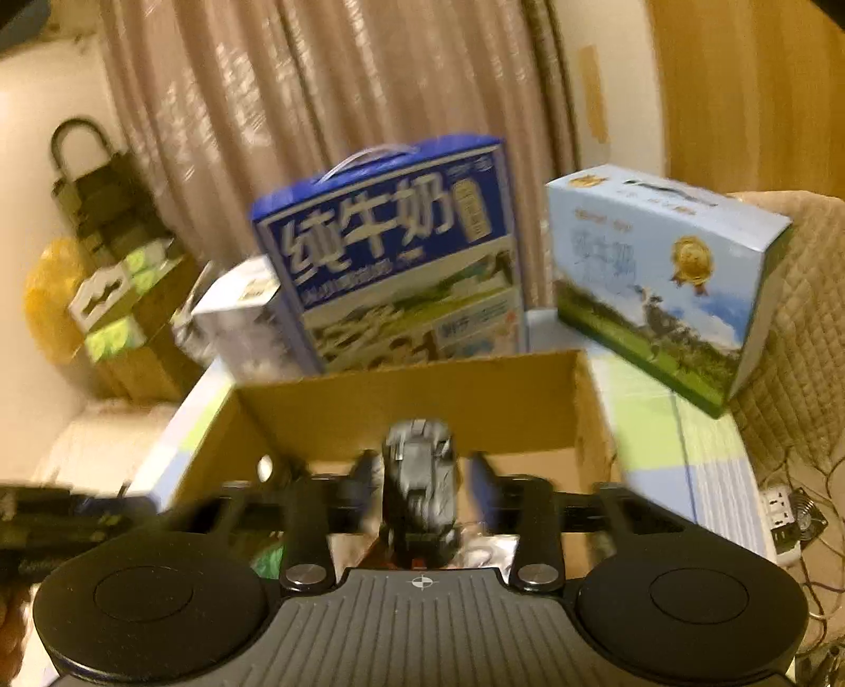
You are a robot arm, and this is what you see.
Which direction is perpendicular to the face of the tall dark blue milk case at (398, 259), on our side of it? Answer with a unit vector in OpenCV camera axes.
(0.35, 0.48, -0.81)
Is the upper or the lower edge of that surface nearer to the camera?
the upper edge
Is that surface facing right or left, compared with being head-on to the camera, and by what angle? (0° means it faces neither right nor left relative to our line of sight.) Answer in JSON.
{"direction": "right", "degrees": 18}
